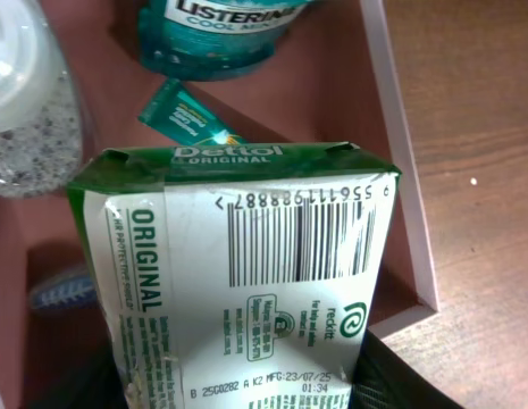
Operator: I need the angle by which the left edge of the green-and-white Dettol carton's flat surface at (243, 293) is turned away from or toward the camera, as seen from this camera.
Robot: toward the camera by 10°
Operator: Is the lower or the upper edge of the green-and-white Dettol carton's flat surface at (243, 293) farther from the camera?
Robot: the lower edge
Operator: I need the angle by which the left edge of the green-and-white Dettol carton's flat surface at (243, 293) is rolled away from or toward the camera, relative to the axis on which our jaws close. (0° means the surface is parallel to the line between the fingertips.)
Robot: toward the camera by 8°
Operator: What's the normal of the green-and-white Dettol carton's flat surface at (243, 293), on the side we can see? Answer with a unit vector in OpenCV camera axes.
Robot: (0.19, 0.36, -0.91)
